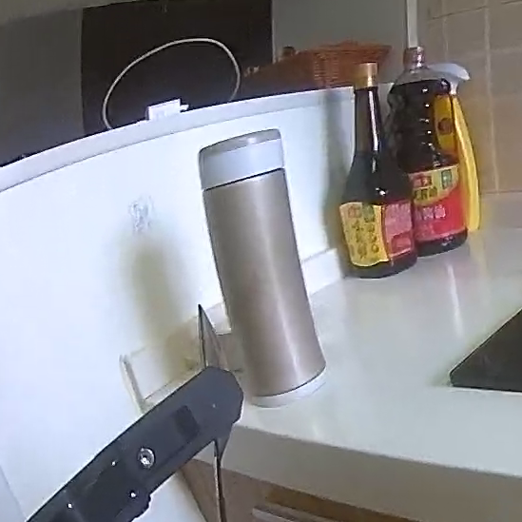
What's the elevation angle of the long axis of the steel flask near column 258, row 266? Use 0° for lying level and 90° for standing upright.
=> 87°
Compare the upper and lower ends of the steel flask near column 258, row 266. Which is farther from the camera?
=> The lower end
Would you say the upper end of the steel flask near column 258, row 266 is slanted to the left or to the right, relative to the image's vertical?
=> To the left
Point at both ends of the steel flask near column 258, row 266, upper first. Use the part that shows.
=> column 242, row 135 and column 288, row 395
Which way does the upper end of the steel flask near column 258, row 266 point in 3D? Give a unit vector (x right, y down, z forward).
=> x=-0.21, y=-0.96, z=-0.16
